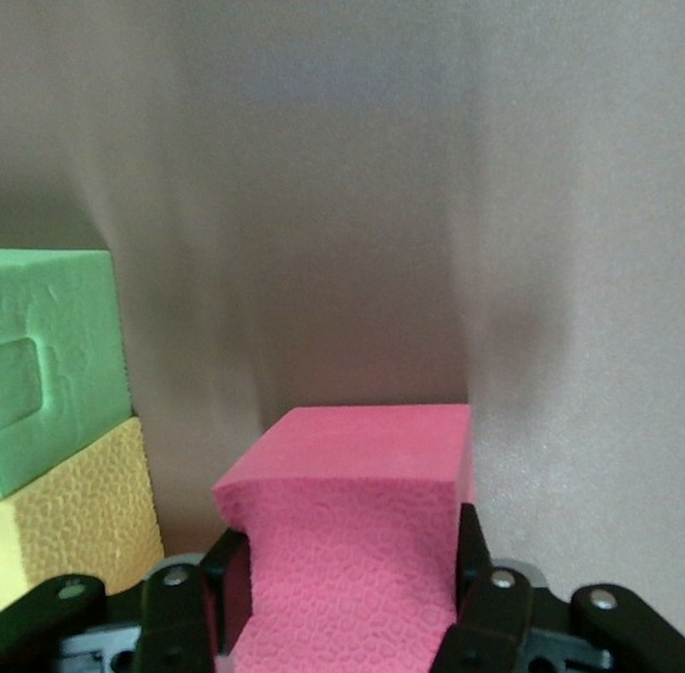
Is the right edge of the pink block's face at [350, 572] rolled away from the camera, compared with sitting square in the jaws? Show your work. Normal (right, down, forward): (-0.24, 0.13, -0.96)
Line between the fingertips: (1.00, -0.02, -0.10)
Result: nope
